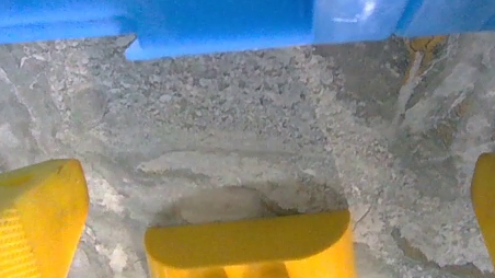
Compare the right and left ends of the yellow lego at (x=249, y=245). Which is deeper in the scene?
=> Left
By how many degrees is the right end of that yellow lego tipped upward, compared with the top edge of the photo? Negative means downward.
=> 2
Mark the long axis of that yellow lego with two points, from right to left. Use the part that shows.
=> (x=352, y=242) and (x=144, y=247)
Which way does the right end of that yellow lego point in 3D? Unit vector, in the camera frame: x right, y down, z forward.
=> (0.98, -0.04, -0.19)
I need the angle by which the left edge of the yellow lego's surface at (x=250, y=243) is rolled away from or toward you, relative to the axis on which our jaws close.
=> Away by 5 deg
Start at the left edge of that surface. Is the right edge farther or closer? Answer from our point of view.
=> Closer
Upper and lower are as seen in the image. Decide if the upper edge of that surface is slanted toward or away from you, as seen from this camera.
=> Away
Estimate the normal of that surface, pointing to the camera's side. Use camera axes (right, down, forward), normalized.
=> (-0.14, -0.89, -0.44)
